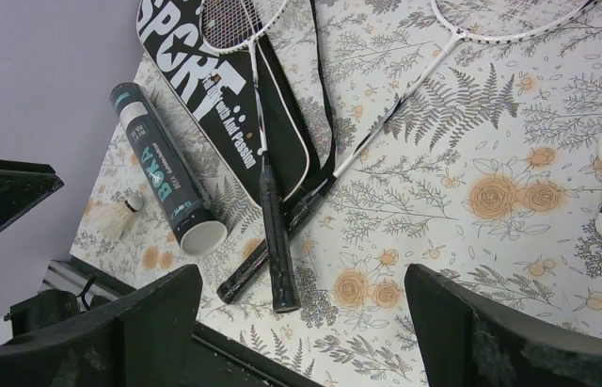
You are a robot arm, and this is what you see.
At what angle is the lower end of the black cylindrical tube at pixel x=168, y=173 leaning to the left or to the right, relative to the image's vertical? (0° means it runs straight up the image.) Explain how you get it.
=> Ends: lower x=209, y=253; upper x=121, y=83
Result: 27° right.
